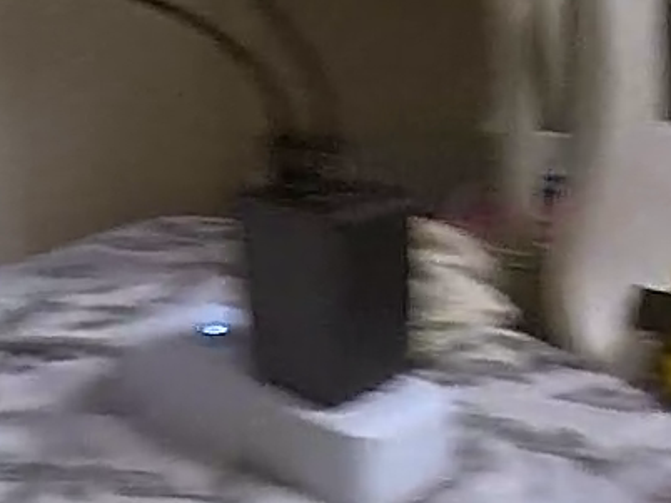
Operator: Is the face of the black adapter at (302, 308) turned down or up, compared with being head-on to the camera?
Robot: down
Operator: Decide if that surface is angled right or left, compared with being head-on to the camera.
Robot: left
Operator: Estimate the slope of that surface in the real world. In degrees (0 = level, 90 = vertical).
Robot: 89 degrees
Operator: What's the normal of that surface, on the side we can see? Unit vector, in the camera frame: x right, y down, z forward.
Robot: [-0.60, 0.28, -0.75]
